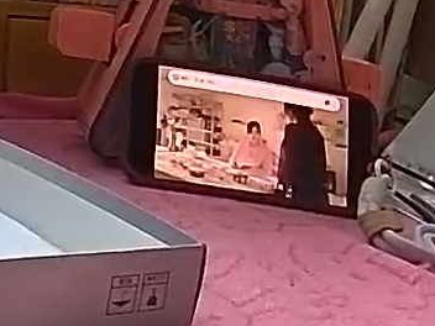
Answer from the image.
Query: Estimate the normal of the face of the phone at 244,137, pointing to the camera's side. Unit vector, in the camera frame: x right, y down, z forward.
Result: (0.25, -0.20, -0.95)
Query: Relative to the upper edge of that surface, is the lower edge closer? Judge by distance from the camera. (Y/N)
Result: Y
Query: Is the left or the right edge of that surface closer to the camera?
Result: The left edge
